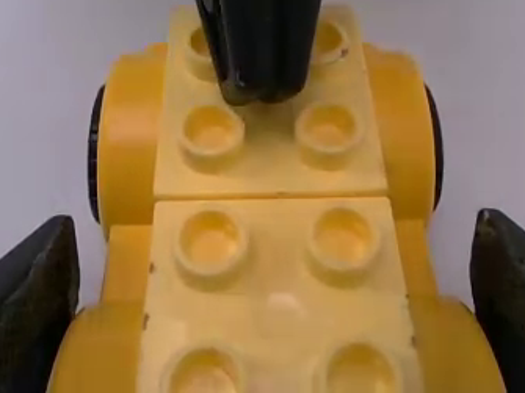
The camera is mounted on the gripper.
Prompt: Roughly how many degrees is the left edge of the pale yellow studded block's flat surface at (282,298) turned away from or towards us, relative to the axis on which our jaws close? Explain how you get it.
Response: Normal (right, down, forward): (-0.01, -0.47, -0.88)
Line between the fingertips: (1.00, 0.00, -0.03)
Result: Towards by 1 degree.

